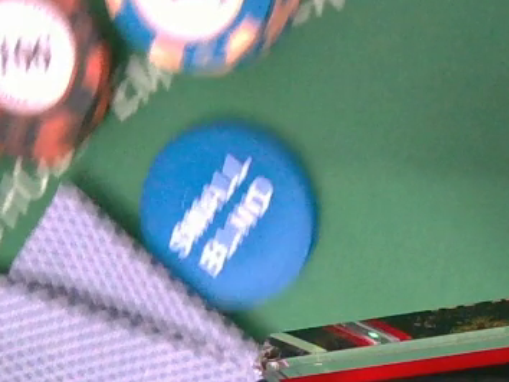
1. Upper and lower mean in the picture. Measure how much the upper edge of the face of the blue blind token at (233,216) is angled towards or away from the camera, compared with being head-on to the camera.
Towards by 12°
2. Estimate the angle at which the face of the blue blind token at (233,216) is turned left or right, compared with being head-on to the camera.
Left by 27°
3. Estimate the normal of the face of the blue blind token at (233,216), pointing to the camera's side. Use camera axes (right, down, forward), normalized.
(-0.41, 0.14, -0.90)
